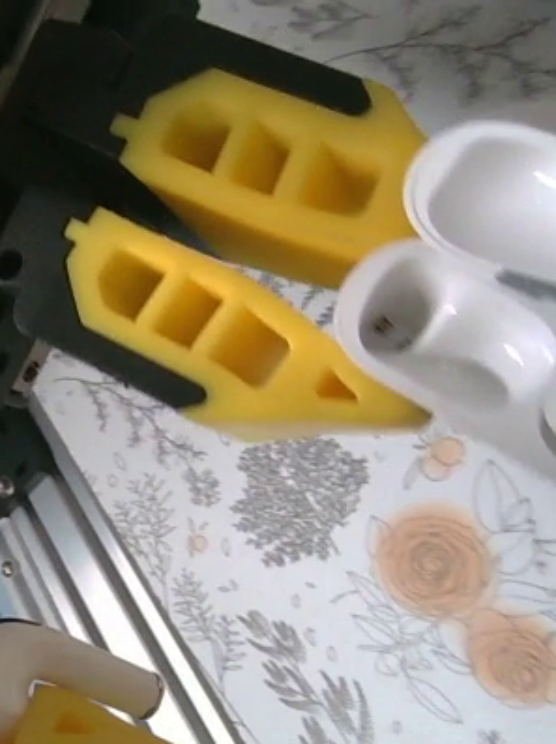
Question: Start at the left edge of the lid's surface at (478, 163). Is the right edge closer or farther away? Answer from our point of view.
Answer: Closer.

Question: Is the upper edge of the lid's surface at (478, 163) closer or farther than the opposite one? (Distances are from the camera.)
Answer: Closer.

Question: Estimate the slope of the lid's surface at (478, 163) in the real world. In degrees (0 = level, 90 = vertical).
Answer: 51 degrees.

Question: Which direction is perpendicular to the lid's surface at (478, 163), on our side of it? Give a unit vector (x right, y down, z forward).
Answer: (-0.49, 0.65, -0.58)

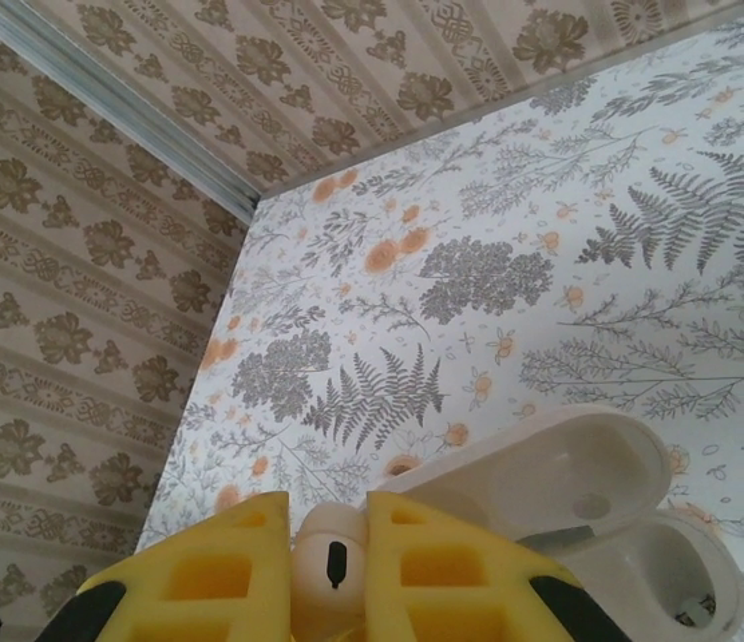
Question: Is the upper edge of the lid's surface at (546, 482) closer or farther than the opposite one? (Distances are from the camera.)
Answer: Closer.

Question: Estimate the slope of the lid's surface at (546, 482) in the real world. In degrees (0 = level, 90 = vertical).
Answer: 50 degrees.

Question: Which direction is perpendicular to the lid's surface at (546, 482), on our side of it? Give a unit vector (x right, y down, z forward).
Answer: (-0.14, 0.22, -0.96)

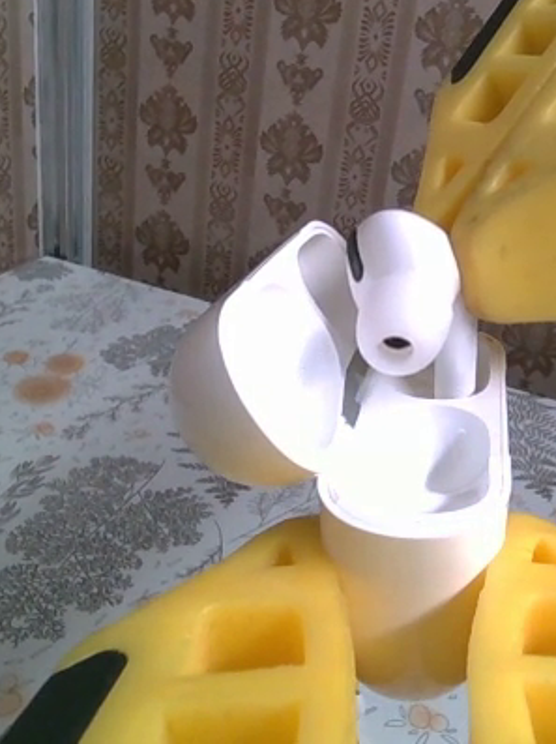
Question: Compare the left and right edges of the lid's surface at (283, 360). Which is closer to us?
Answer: The left edge.

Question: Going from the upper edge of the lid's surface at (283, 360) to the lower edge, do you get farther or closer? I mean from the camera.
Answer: Closer.

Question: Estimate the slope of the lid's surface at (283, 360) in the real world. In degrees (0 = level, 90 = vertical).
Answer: 47 degrees.

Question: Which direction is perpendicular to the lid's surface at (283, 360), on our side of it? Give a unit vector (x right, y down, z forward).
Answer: (0.78, -0.46, -0.43)

